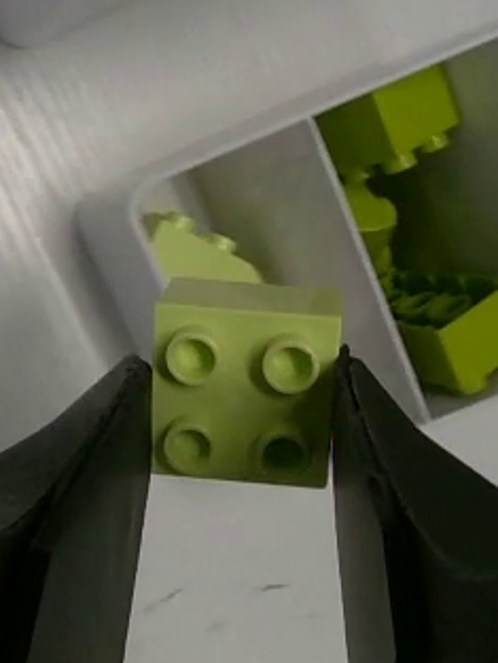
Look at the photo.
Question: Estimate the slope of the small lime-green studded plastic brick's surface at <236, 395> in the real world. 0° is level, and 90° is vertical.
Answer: 30 degrees

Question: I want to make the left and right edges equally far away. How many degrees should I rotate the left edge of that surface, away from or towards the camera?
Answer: turn it towards the camera by 5 degrees

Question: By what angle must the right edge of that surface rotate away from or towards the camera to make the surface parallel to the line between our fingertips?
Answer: turn it away from the camera by 2 degrees

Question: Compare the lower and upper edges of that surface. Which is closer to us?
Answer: upper

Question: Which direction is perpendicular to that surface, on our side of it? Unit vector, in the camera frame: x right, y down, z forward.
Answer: x=-0.07, y=0.27, z=-0.96

